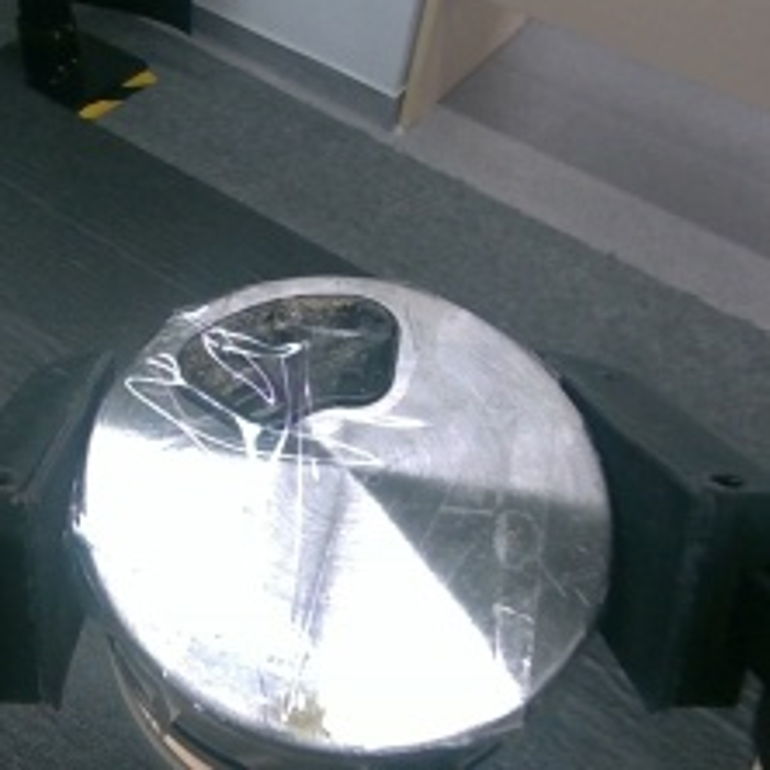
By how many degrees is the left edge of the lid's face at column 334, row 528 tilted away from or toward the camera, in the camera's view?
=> toward the camera by 7°
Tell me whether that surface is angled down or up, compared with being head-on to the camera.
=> up
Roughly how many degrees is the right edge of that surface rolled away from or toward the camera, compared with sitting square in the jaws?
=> away from the camera by 1°
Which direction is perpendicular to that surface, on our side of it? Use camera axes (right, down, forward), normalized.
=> (0.16, -0.56, -0.81)
